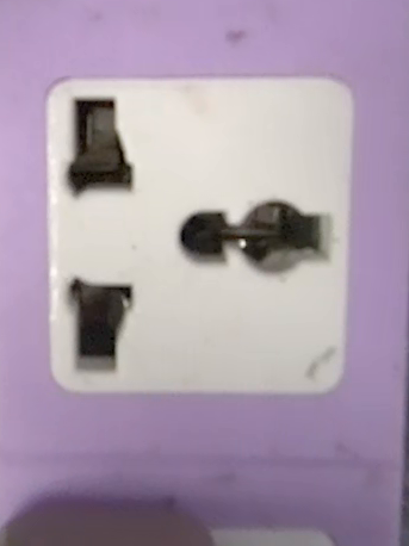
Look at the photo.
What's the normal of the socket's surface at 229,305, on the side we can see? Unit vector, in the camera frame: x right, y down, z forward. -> x=0.10, y=0.22, z=-0.97
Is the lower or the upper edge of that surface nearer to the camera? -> the upper edge
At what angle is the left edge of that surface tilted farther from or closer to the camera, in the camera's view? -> closer to the camera by 8 deg
